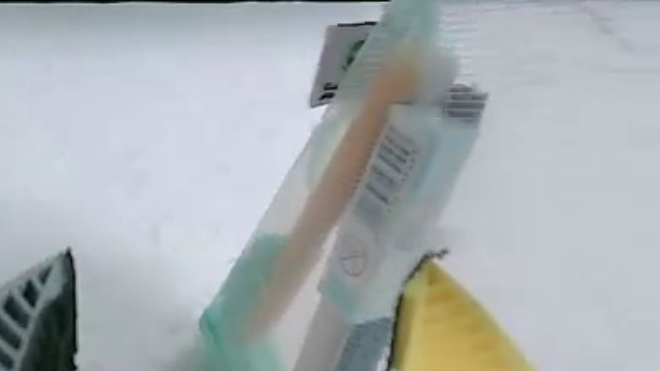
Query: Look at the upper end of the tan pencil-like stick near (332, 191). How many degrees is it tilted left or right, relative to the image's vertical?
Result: Right by 28 degrees
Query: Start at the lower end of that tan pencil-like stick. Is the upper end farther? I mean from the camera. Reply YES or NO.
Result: NO
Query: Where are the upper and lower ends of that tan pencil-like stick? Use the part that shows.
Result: (411, 41) and (255, 338)
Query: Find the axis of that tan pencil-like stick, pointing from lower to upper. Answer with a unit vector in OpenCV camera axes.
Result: x=0.36, y=-0.72, z=-0.59
